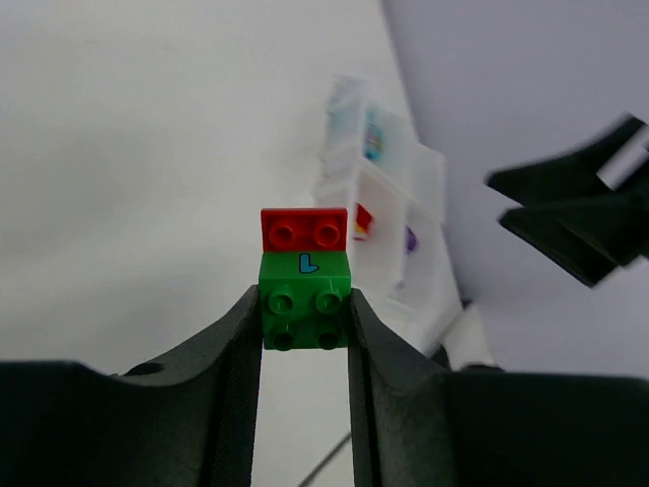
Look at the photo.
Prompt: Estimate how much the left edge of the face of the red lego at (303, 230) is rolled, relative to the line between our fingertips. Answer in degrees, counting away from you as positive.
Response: -3

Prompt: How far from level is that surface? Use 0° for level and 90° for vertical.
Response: 57 degrees

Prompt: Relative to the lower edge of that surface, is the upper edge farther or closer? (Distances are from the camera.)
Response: Closer

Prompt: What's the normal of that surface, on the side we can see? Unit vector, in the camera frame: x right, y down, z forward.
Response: (0.04, 0.54, -0.84)

